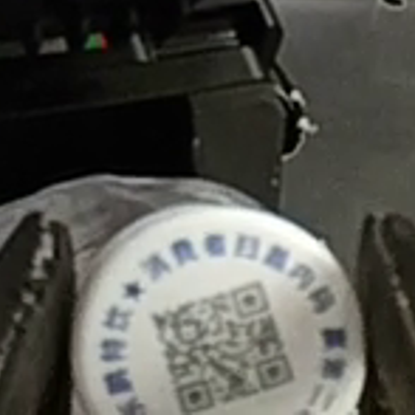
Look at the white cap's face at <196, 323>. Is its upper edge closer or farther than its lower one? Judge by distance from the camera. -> closer
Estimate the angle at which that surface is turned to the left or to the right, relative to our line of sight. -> right by 12 degrees
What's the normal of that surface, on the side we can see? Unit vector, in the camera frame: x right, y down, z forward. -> [0.21, 0.09, -0.97]
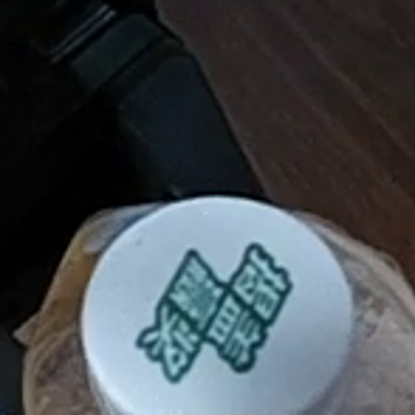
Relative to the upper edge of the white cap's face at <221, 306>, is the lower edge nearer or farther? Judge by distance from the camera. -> nearer
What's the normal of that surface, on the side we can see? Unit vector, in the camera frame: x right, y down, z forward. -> [-0.07, -0.28, -0.96]
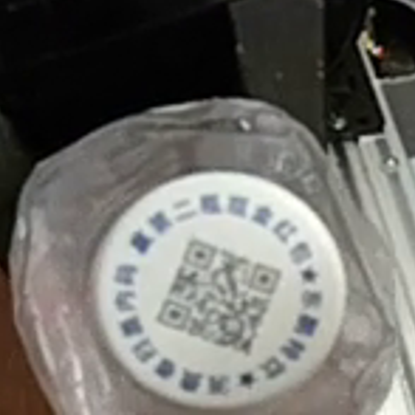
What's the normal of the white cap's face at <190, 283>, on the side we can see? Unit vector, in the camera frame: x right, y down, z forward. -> [0.08, -0.07, -0.99]
